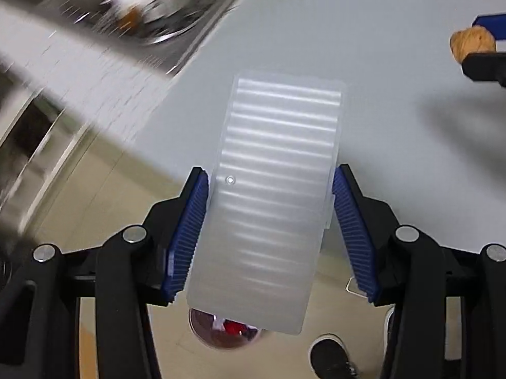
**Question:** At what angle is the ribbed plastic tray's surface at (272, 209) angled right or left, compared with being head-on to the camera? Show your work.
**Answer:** Normal (right, down, forward): [-0.11, -0.02, -0.99]
Result: left by 3 degrees

